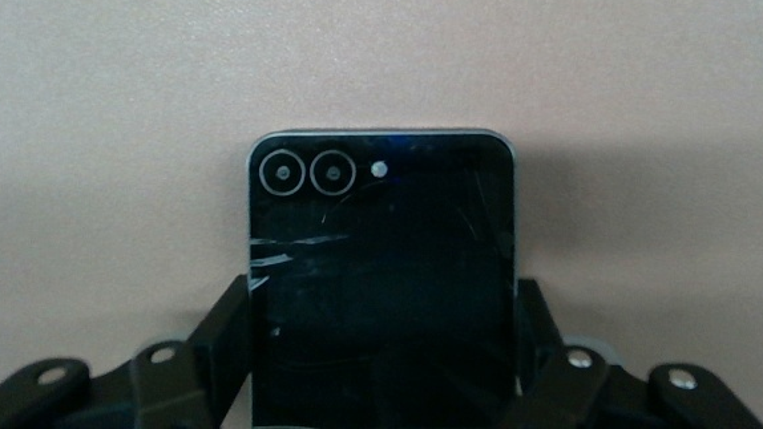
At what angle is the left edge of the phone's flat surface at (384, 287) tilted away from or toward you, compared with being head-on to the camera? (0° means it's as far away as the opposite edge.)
3 degrees away
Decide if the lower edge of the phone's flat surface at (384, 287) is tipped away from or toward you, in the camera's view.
away
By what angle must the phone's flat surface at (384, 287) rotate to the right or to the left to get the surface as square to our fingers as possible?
turn it 1 degree left
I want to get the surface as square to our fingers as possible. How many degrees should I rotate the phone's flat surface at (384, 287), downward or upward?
turn it 8 degrees down
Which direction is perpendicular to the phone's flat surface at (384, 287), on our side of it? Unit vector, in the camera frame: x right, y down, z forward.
[-0.06, 0.17, -0.98]
